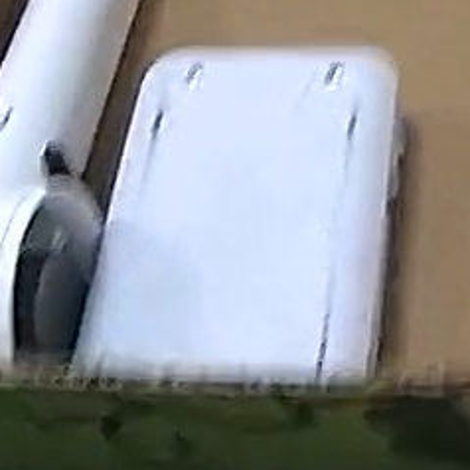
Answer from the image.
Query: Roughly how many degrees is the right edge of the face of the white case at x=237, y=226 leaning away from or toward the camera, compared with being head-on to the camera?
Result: 15 degrees toward the camera
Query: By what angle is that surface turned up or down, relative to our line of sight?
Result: 35 degrees up
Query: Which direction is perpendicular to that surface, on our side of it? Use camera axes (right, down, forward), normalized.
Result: [-0.22, -0.56, -0.80]
